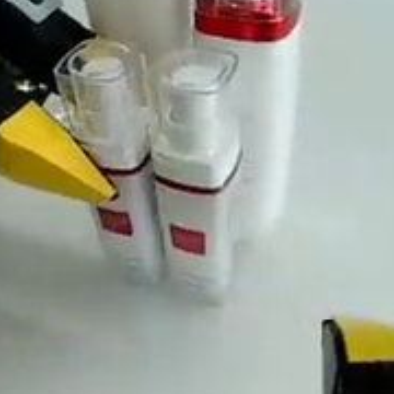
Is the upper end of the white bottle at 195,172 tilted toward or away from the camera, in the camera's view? Toward
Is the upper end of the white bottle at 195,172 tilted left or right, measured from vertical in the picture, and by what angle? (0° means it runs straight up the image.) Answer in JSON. {"direction": "none", "degrees": 0}
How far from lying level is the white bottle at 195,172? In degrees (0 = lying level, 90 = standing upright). 83°
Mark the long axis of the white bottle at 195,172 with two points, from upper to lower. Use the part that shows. 193,49 and 194,294
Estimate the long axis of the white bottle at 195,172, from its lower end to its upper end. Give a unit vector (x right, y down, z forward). x=0.00, y=-0.77, z=-0.64
